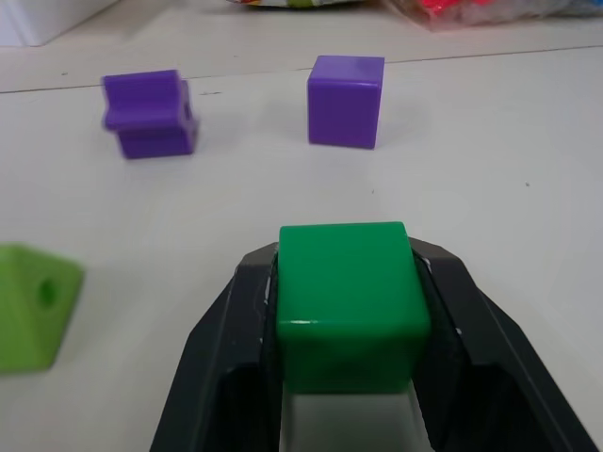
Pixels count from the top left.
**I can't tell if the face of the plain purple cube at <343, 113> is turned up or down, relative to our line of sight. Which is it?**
Down.

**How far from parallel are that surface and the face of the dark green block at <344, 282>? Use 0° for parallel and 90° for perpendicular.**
89 degrees.

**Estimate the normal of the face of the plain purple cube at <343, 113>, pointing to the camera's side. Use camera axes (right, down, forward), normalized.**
(-0.14, 0.69, -0.71)

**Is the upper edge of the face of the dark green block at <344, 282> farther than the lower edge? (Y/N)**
Y

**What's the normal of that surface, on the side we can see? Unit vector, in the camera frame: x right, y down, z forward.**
(-0.04, -0.71, -0.70)

